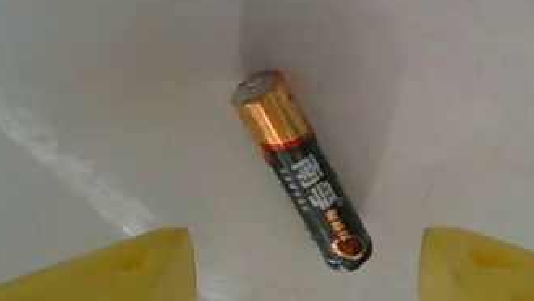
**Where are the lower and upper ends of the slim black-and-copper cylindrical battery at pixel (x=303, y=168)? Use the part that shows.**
(x=359, y=266) and (x=250, y=76)

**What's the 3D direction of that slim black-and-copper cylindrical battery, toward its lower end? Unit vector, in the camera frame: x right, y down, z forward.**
(0.45, 0.75, 0.49)

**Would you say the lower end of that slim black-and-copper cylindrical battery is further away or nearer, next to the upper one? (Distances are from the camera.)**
Further away.

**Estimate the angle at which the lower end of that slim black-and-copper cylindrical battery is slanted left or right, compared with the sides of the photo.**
30 deg right.

